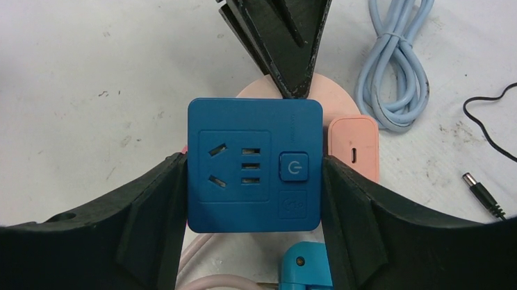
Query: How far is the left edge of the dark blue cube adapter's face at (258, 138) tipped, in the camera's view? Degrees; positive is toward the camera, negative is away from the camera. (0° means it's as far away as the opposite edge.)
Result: 5
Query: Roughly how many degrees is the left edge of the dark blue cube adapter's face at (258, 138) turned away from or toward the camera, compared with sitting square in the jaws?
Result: Toward the camera by 4°
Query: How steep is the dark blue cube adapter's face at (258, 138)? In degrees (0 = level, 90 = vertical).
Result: 27°
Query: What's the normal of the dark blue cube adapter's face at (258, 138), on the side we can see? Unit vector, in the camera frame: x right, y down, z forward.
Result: [0.08, 0.00, -1.00]
